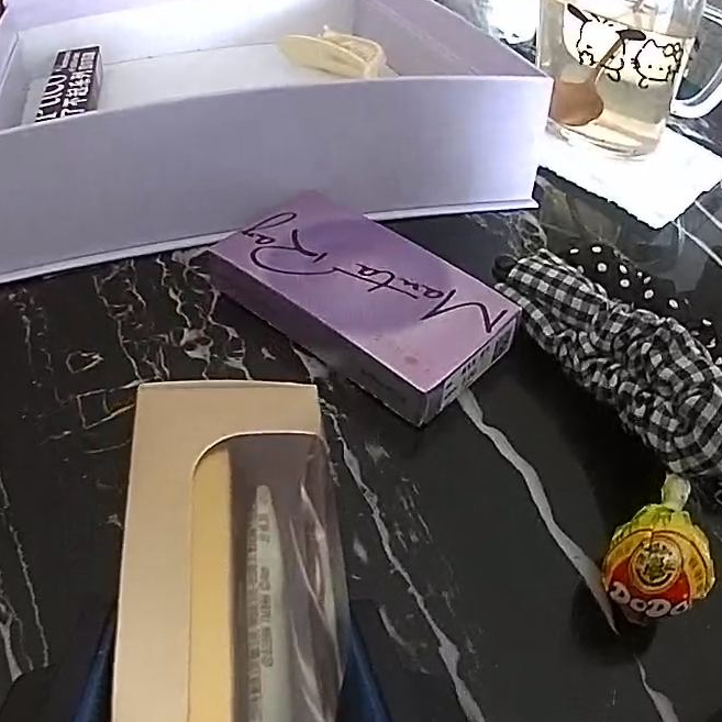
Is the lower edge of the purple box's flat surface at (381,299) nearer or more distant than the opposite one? nearer
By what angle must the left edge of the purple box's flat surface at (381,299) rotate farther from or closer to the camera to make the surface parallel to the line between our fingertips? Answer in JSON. {"turn": "closer", "degrees": 6}
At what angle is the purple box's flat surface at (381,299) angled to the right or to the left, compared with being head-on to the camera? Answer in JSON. {"direction": "right", "degrees": 7}
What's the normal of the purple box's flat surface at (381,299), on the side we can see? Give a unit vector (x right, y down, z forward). [0.07, -0.69, -0.72]
